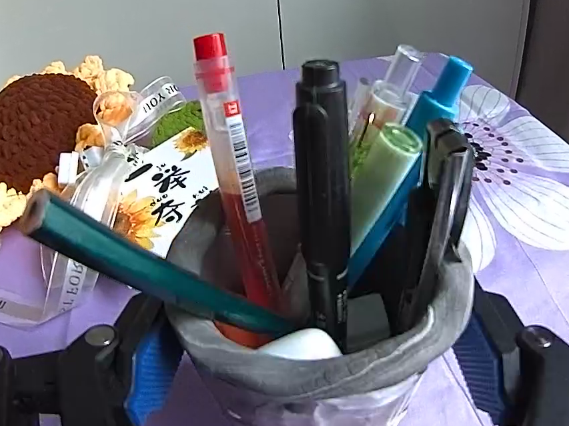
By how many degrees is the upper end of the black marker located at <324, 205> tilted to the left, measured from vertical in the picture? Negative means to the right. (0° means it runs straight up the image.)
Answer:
2
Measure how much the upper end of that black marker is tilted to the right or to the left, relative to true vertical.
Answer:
0°.
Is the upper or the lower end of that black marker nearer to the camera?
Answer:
The upper end.
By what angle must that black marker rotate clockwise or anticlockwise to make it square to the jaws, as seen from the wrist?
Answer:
Turn it 2° clockwise.
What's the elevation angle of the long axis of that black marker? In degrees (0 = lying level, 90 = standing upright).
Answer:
79°.
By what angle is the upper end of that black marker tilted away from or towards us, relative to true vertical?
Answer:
11° away from us.
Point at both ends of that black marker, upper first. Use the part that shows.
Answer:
<319, 60> and <330, 351>
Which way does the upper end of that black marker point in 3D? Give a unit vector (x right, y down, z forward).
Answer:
x=-0.08, y=-0.86, z=-0.51
